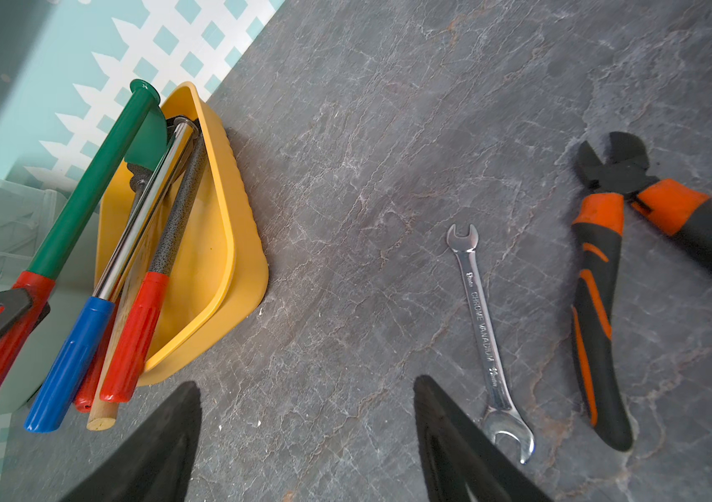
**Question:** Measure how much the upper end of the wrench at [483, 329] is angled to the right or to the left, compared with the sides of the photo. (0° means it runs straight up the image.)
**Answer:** 13° to the left

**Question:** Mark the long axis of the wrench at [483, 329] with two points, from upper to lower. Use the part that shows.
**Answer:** [458, 223] and [515, 463]

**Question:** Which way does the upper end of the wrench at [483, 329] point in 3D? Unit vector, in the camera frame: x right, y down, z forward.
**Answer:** [-0.09, -0.93, 0.34]

